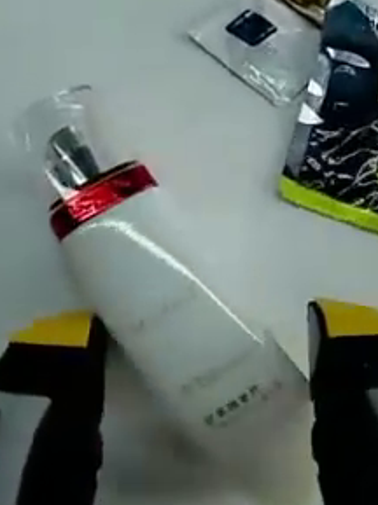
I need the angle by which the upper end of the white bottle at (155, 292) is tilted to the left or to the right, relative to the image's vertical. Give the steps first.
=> Ends: upper (47, 98); lower (288, 465)
Result: 33° to the left
